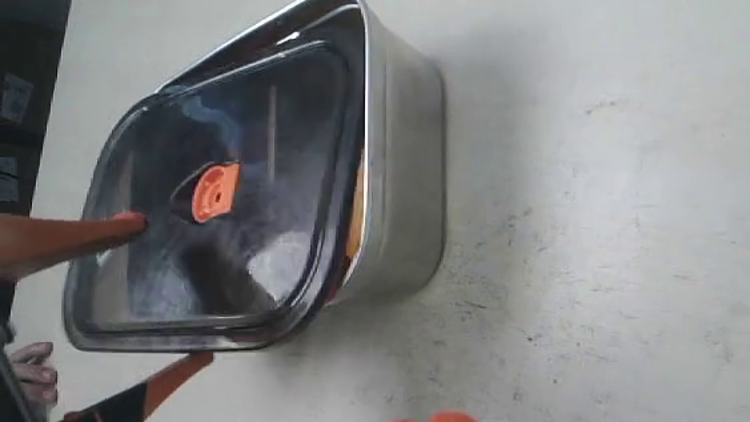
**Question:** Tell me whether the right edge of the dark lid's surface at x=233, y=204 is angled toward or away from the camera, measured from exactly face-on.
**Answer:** toward the camera

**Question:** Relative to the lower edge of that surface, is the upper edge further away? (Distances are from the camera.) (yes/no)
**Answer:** yes

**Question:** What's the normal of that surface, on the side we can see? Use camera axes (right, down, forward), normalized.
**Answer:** (-0.65, -0.33, -0.68)

